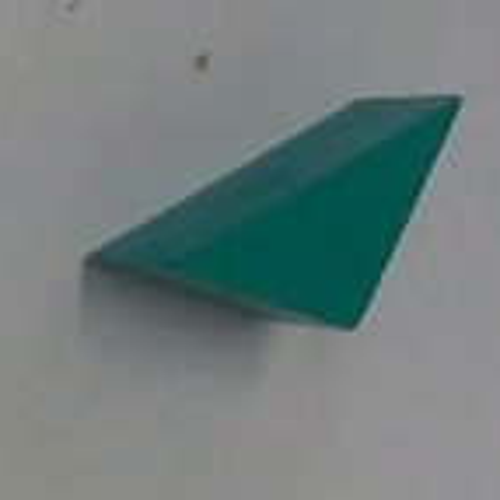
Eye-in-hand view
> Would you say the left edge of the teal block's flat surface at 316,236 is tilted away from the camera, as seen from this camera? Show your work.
Normal (right, down, forward): (0.49, 0.06, -0.87)
Result: no
